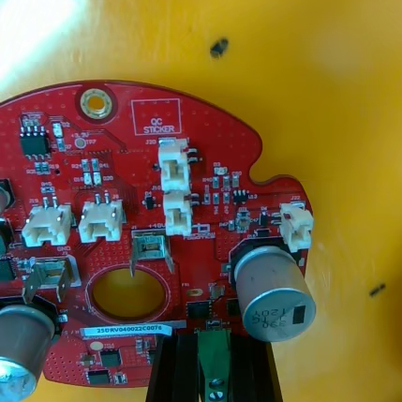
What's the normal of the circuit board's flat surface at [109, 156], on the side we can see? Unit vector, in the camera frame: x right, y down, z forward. (0.06, 0.43, -0.90)
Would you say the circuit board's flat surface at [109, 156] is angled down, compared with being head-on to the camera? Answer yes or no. yes
